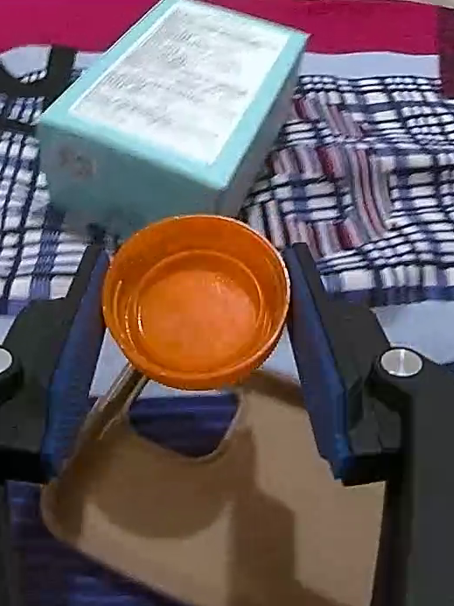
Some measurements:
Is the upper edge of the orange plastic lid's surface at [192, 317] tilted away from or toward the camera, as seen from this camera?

away

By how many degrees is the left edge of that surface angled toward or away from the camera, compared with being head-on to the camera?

3° away

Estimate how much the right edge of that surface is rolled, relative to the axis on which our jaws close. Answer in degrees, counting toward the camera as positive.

3

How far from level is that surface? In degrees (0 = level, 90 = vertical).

14°

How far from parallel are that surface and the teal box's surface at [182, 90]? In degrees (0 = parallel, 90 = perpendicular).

10°

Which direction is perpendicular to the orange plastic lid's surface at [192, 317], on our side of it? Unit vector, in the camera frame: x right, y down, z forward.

[0.00, -0.38, -0.93]

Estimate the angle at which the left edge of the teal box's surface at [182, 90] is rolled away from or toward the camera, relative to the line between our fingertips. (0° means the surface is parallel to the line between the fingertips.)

3° toward

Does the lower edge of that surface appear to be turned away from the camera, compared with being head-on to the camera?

no

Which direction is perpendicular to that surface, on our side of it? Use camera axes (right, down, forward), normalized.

[0.12, -0.50, -0.86]

